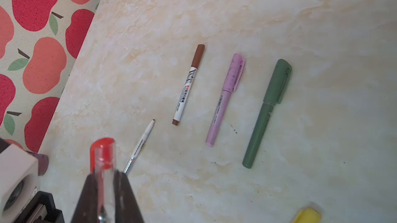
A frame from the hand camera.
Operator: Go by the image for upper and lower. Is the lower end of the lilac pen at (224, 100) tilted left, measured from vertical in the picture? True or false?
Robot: True
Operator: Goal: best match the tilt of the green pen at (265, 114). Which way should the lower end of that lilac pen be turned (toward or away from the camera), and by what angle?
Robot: Turn it away from the camera by 1 degree
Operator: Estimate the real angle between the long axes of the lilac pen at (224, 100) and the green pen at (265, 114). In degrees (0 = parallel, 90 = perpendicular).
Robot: 2 degrees
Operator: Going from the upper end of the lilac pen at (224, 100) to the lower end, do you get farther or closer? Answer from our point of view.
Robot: Closer
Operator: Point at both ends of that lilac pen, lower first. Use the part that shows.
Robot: (207, 145) and (241, 54)
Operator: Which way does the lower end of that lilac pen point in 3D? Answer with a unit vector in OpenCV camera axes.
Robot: [-0.38, 0.92, -0.10]
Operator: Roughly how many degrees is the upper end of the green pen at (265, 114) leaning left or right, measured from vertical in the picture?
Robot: Right by 22 degrees
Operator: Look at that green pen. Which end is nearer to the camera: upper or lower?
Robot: Lower
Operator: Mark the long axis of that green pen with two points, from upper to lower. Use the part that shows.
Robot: (287, 60) and (244, 166)
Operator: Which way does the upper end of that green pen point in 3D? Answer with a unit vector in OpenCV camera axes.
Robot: [0.41, -0.91, 0.08]
